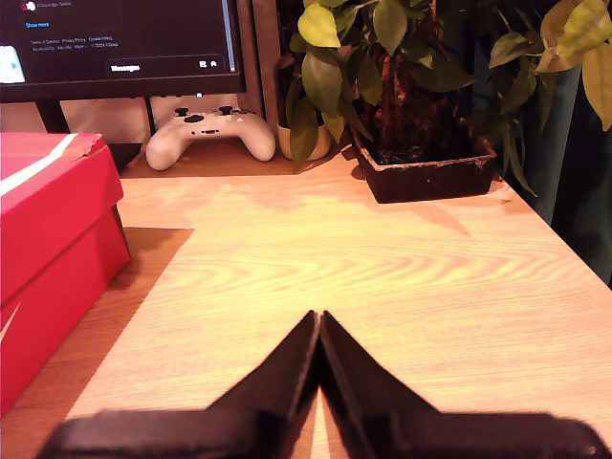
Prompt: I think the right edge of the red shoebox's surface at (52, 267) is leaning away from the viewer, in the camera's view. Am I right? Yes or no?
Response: yes

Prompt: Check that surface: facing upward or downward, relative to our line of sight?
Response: downward

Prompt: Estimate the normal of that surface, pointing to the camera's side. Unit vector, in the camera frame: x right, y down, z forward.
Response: x=0.98, y=0.14, z=-0.11

